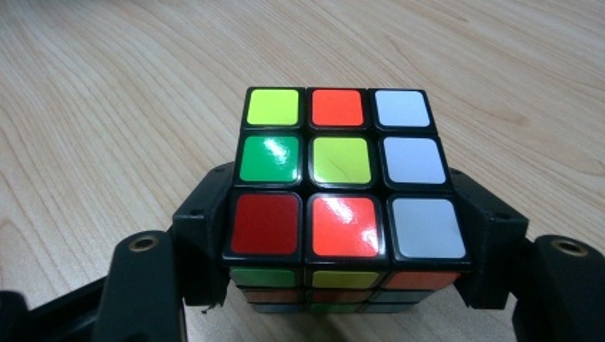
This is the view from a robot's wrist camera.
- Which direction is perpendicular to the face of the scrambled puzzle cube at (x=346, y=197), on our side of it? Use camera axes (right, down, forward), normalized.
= [0.01, -0.47, -0.88]
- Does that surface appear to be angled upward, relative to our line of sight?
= Yes.
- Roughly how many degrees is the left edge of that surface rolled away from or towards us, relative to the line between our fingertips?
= 0°.
